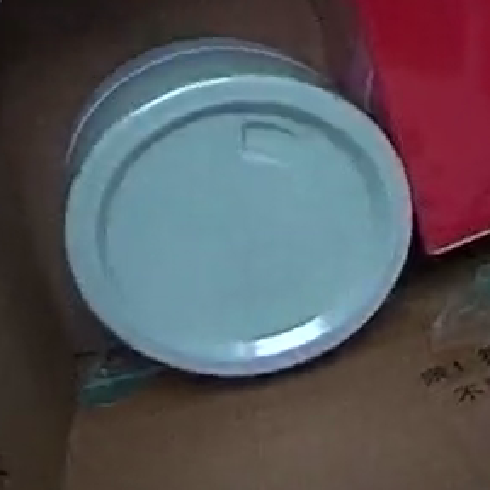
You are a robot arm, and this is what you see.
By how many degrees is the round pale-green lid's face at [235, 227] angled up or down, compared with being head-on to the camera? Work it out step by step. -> Normal (right, down, forward): [0.19, 0.36, -0.91]
Result: down by 21°
